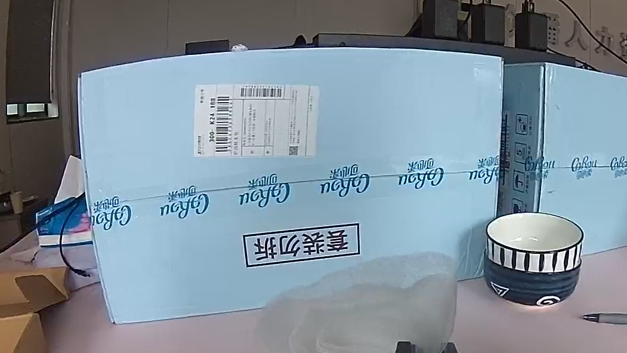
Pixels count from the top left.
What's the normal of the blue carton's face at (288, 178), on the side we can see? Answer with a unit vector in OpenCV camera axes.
(0.15, 0.16, -0.98)

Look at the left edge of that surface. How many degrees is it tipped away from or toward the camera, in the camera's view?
toward by 5°

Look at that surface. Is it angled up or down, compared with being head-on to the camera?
down

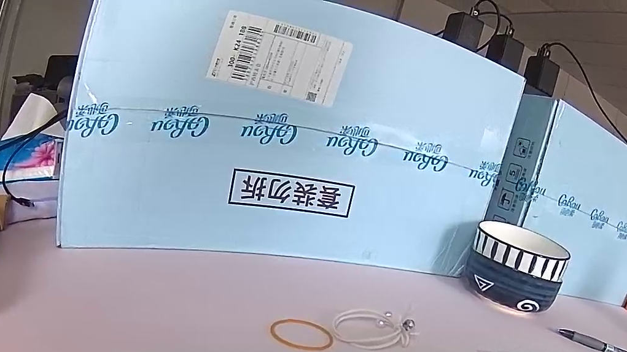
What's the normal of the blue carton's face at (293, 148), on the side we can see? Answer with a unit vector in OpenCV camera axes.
(0.27, 0.14, -0.95)

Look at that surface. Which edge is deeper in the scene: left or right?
right

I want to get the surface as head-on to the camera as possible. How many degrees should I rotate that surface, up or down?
turn it up by 4°

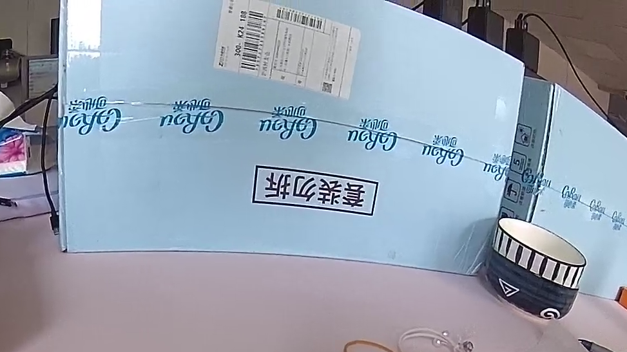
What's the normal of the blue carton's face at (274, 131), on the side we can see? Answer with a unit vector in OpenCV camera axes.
(0.38, 0.19, -0.90)

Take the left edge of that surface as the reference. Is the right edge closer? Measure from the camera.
no

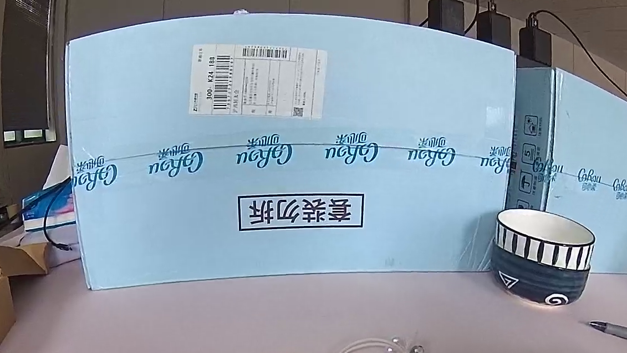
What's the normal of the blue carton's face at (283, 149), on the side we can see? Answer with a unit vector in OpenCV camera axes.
(0.16, 0.11, -0.98)

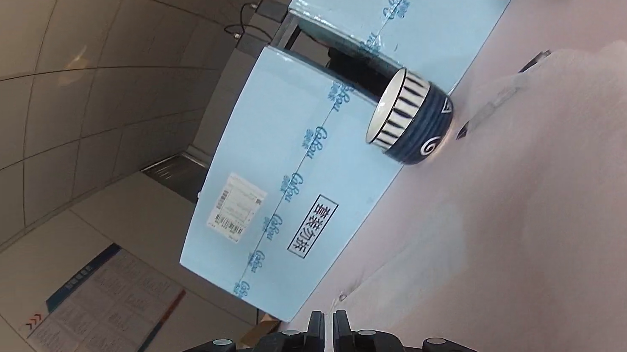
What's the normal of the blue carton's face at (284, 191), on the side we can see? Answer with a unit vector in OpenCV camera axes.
(-0.16, 0.32, -0.93)

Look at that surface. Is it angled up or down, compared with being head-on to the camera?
down

